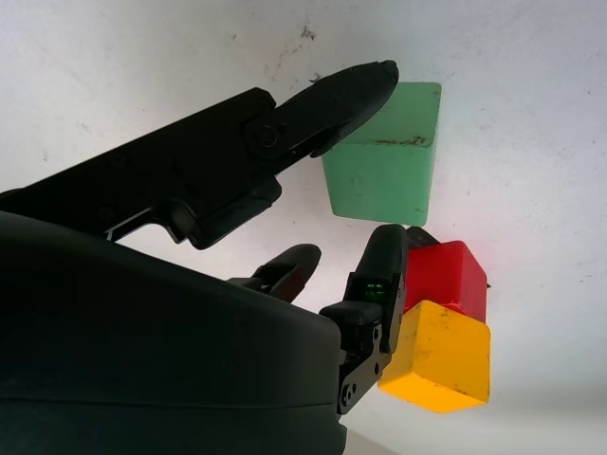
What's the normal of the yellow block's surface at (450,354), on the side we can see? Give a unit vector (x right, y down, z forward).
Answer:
(0.24, -0.52, -0.82)
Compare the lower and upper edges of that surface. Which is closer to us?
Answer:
the lower edge
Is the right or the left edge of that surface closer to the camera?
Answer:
the left edge
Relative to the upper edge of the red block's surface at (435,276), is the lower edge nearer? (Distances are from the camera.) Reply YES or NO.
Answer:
YES
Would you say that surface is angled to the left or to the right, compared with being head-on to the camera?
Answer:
to the left
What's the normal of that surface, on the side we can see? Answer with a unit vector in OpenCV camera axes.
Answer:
(-0.58, -0.60, -0.55)
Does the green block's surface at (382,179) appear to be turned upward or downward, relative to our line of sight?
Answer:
downward
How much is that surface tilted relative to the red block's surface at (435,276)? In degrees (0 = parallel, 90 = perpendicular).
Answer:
84°
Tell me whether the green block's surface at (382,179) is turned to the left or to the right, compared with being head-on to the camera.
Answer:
to the left
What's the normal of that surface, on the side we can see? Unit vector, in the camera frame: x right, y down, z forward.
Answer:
(-0.35, 0.72, -0.60)
